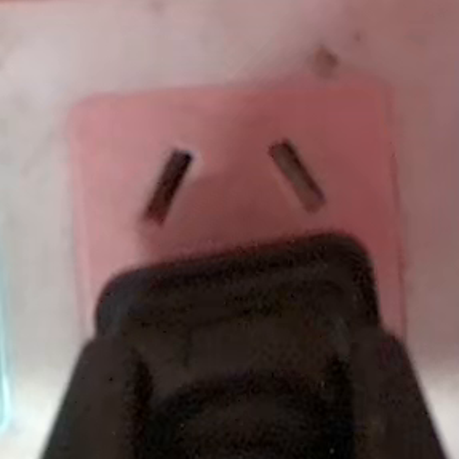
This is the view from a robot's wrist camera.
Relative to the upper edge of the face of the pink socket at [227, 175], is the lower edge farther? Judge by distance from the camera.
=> yes
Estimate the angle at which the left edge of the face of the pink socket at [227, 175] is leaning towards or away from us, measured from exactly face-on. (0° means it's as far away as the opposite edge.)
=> 0°
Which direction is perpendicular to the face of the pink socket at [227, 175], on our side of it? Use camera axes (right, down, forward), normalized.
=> (0.00, 0.41, -0.91)
